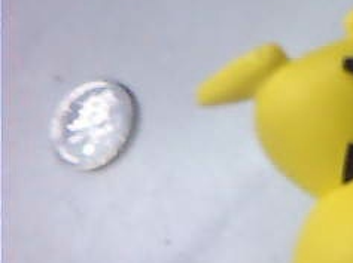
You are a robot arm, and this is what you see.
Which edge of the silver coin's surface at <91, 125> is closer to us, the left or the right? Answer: The right edge
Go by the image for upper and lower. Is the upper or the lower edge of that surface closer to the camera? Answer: The lower edge
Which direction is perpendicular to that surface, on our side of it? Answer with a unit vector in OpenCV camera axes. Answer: (-0.61, -0.25, -0.75)
